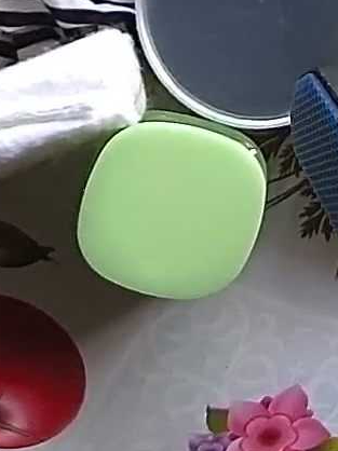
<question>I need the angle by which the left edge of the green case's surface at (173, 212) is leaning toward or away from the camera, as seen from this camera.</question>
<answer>0°</answer>
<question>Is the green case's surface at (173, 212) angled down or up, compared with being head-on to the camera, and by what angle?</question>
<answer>Down by 6°</answer>
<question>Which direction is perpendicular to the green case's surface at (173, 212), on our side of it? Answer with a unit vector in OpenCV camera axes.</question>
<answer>x=-0.01, y=0.12, z=-0.99</answer>
